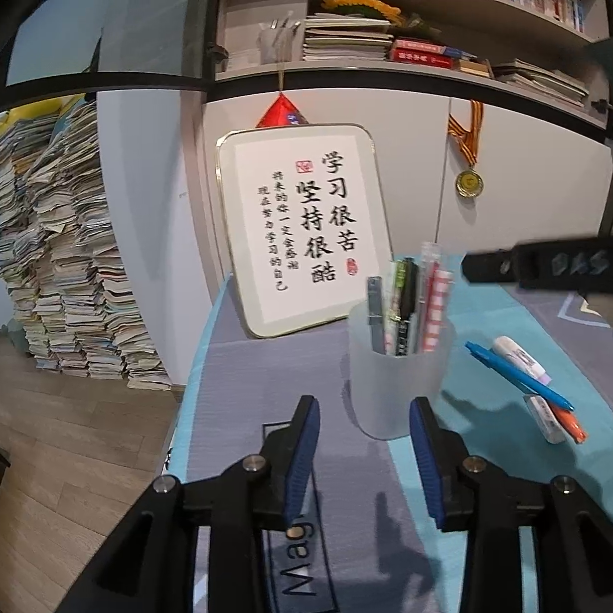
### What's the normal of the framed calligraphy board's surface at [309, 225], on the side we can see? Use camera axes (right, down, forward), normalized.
(0.24, 0.09, -0.97)

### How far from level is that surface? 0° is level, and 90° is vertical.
65 degrees

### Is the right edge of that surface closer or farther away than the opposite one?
farther away

